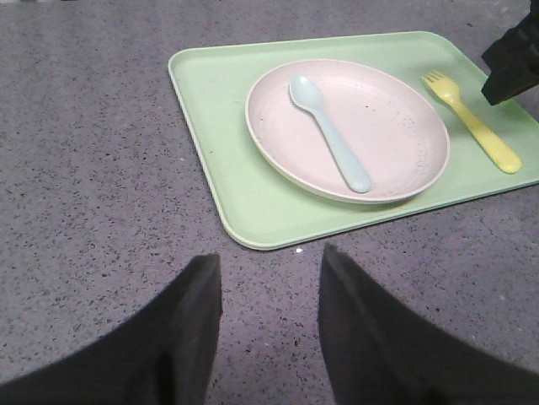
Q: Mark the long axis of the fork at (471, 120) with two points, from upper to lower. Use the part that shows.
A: (429, 71) and (515, 172)
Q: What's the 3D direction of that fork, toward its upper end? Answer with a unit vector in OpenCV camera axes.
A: x=-0.26, y=-0.77, z=0.57
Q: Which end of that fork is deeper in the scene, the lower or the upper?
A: The upper end.
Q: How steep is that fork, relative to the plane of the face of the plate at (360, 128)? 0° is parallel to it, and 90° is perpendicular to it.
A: 1 degree.
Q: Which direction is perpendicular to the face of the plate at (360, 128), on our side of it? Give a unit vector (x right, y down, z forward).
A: x=0.11, y=-0.60, z=-0.79
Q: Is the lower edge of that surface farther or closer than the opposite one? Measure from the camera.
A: Closer.
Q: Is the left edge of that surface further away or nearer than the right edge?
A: Nearer.
